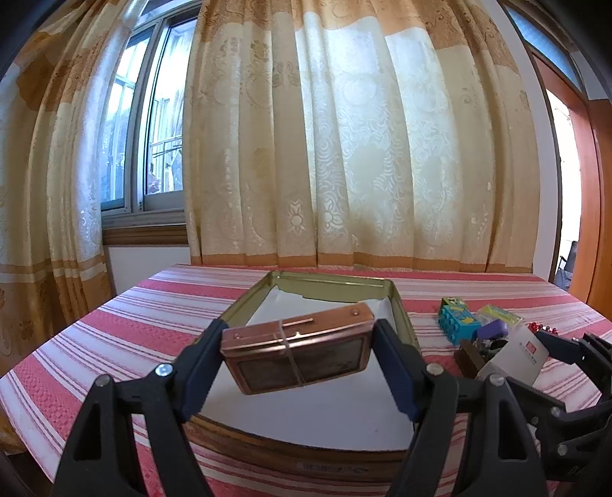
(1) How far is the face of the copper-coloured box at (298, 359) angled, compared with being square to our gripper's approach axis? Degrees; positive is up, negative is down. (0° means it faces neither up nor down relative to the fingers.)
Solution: -10
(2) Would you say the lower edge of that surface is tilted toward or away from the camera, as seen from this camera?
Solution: Away from the camera
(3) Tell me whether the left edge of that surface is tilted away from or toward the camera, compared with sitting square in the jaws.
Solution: Toward the camera
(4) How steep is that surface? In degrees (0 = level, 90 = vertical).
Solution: 80 degrees
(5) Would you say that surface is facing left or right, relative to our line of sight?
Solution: Right
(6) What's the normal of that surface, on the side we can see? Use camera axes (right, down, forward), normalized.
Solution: [0.18, 0.37, -0.91]
